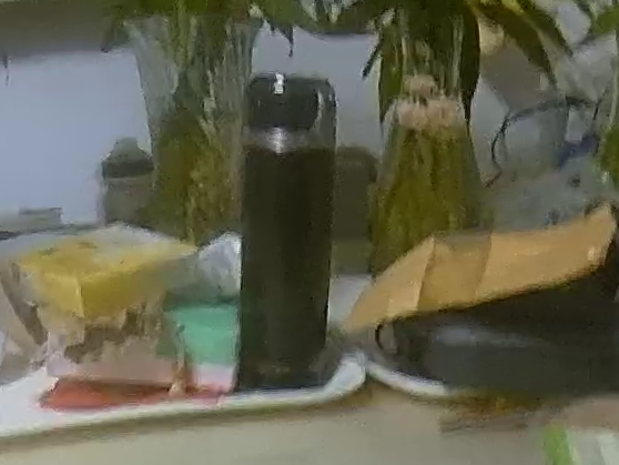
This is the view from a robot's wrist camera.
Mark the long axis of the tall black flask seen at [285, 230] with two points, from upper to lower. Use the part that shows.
[290, 74] and [278, 389]
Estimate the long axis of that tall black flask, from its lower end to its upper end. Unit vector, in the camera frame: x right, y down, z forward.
[0.06, -0.97, -0.23]
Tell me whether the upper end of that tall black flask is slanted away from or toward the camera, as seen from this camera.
toward
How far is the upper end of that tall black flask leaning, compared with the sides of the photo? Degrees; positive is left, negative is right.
-2
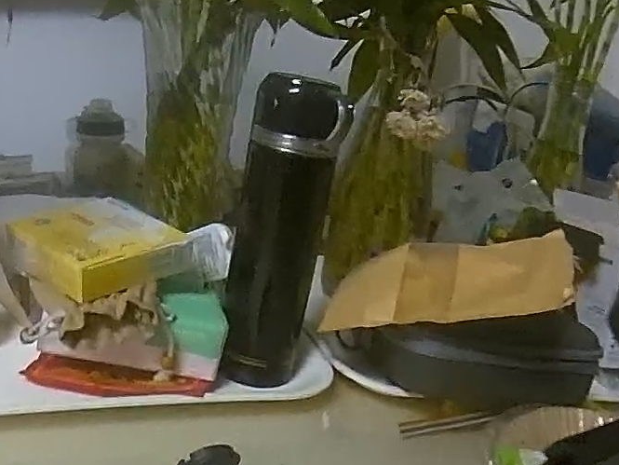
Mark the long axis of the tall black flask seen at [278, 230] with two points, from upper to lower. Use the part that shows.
[304, 77] and [249, 384]
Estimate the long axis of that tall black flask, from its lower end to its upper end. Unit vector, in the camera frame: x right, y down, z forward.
[0.20, -0.94, -0.29]
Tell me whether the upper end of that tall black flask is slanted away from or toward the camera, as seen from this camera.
toward
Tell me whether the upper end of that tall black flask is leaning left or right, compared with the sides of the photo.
right
